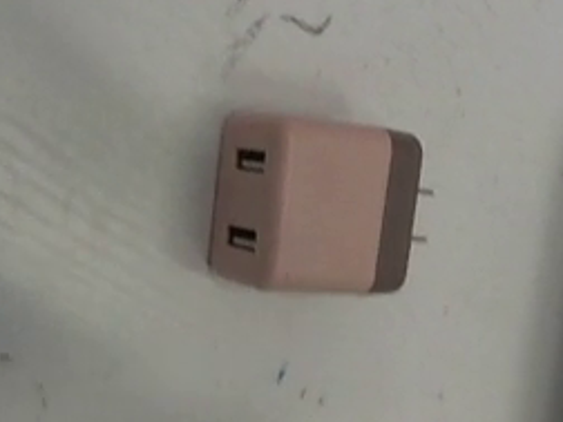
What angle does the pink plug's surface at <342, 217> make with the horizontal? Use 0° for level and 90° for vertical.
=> 3 deg
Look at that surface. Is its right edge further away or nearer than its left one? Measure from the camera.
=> further away
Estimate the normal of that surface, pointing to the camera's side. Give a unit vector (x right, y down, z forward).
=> [0.60, 0.08, -0.80]
